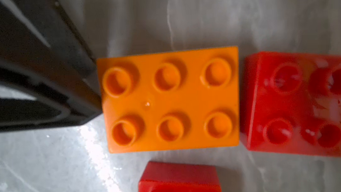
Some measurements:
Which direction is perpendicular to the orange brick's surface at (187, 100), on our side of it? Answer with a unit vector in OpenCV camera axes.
(-0.07, 0.03, -1.00)

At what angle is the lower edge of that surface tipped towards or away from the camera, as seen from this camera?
Away from the camera by 3°

